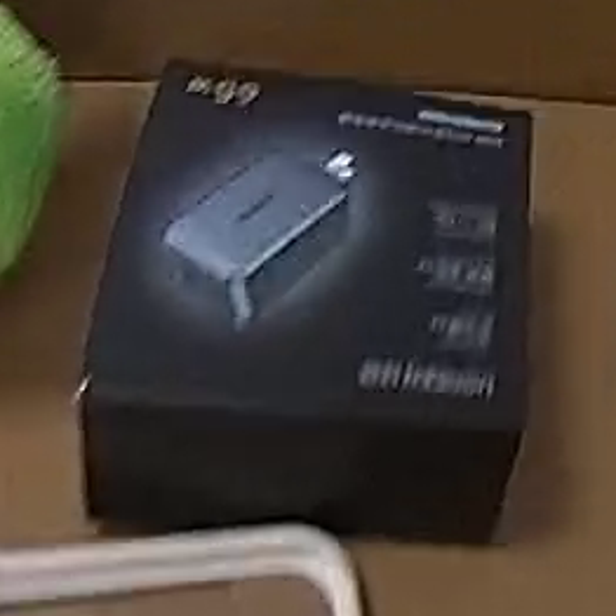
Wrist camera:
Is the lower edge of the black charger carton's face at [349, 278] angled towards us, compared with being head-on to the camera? yes
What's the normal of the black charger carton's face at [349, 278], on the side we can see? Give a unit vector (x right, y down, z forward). (0.12, -0.64, -0.76)
